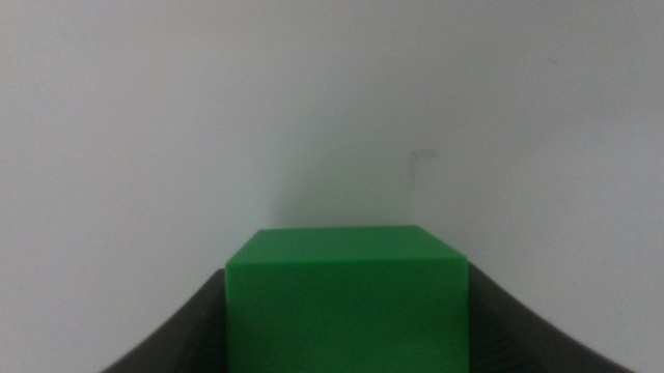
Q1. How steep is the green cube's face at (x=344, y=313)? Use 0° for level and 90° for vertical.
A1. 1 degree

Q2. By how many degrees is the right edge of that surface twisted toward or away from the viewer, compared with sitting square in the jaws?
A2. away from the viewer by 3 degrees

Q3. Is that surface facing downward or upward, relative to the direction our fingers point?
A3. upward

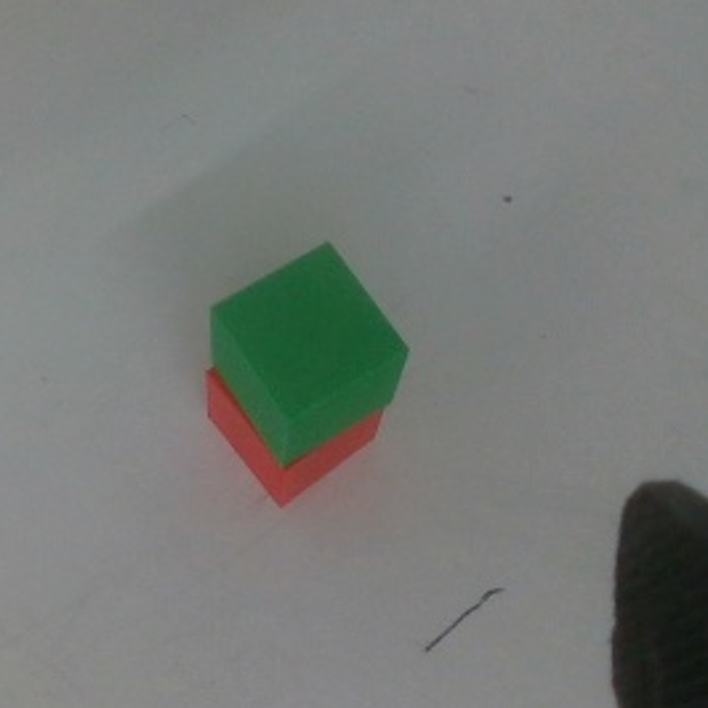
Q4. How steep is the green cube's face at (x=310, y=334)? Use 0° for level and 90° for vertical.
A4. 7 degrees

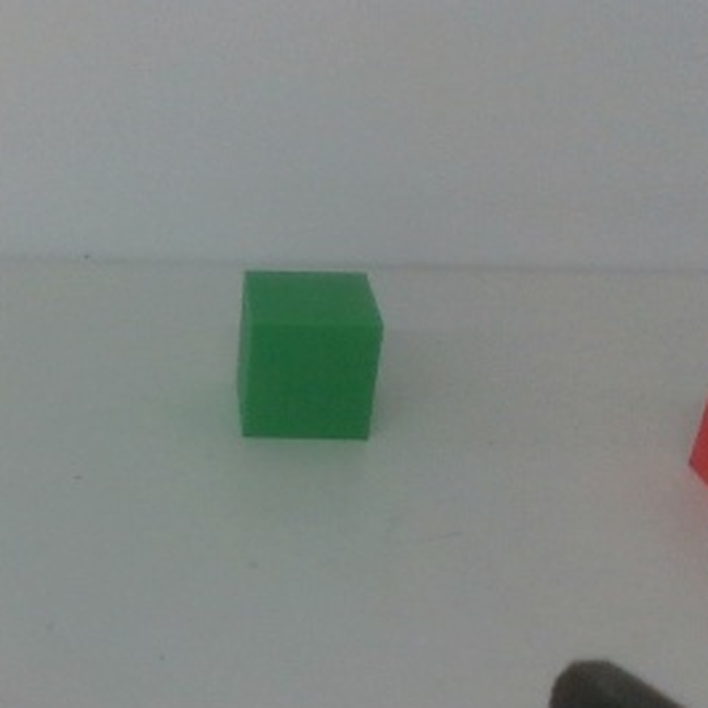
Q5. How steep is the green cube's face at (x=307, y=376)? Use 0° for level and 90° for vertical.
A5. 87 degrees

